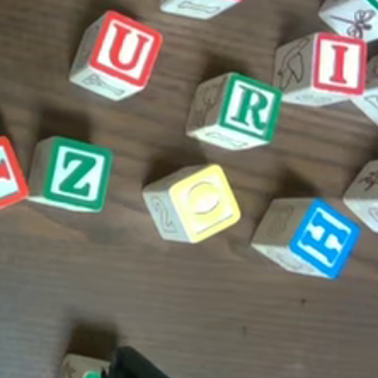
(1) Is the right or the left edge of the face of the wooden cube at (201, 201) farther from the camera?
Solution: Right.
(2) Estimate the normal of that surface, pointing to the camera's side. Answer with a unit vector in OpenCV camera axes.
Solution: [0.50, -0.01, -0.87]
